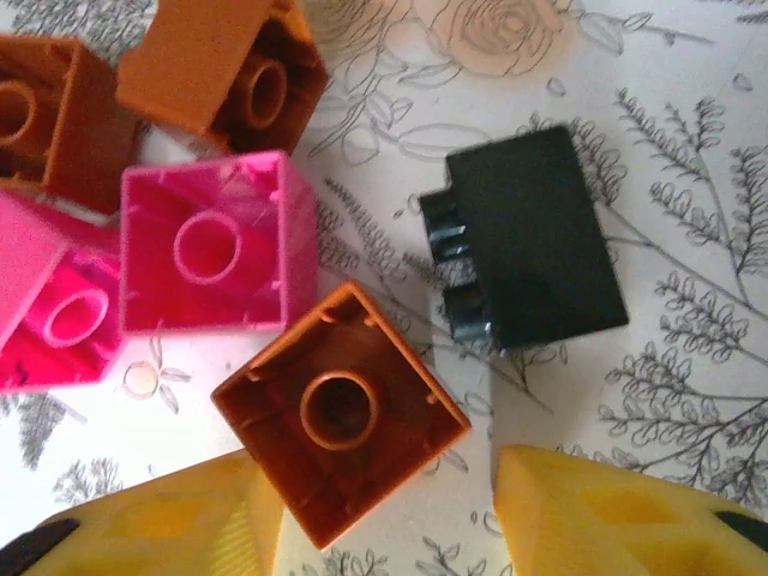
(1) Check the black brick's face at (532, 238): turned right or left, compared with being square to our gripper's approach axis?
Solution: left
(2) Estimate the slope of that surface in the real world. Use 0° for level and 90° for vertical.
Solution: 7°
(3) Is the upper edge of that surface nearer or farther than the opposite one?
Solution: farther
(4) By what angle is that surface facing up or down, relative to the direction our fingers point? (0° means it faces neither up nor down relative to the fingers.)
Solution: up by 33°
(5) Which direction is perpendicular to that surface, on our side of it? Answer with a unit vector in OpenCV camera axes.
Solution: x=-0.26, y=-0.13, z=-0.96
